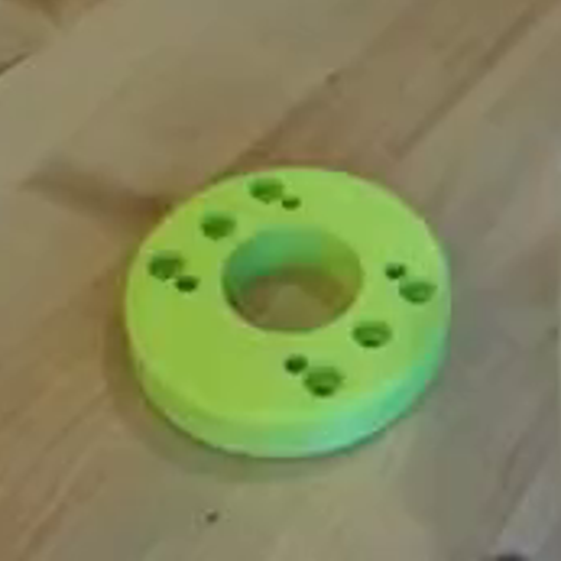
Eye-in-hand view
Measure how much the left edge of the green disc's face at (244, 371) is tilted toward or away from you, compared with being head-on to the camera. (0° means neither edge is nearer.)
3 degrees away from me

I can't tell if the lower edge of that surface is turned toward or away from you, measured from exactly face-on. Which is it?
Toward me

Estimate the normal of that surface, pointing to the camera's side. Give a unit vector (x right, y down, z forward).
(-0.02, -0.63, -0.77)

